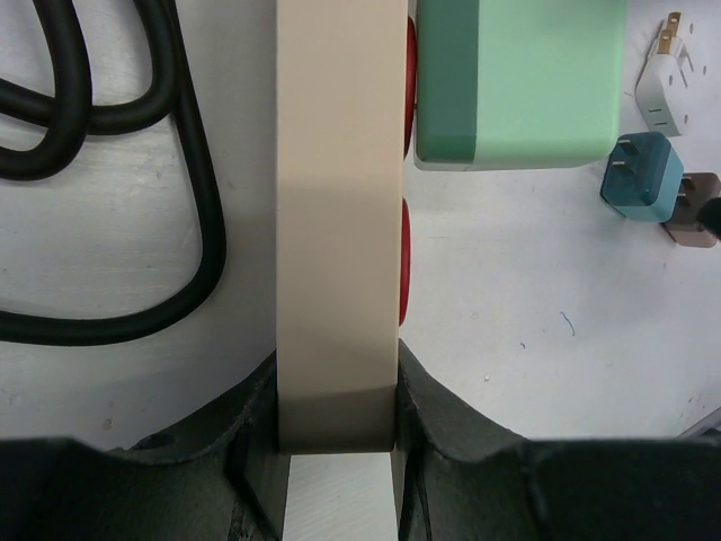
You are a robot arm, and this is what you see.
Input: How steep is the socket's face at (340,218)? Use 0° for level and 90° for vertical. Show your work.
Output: Normal (right, down, forward): [0.05, 0.15, -0.99]
Up: [0.57, 0.13, -0.81]
Result: 32 deg.
